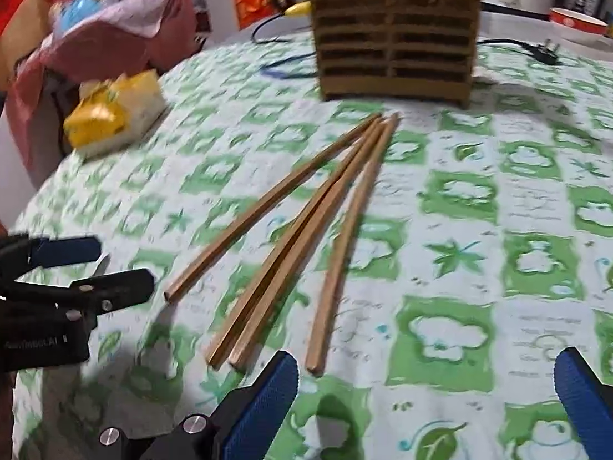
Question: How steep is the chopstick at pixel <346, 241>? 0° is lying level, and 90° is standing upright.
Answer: 1 degree

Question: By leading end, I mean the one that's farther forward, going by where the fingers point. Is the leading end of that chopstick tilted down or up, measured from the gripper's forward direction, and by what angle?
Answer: 36 degrees up

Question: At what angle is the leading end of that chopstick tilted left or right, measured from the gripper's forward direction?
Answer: 7 degrees right

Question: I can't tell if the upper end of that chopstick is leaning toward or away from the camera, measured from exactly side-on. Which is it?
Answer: away

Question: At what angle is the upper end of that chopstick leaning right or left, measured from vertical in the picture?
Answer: 18 degrees right

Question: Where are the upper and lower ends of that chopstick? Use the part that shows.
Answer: <393, 112> and <308, 373>

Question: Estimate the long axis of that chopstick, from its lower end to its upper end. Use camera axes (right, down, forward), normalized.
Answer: [0.32, -0.72, 0.62]

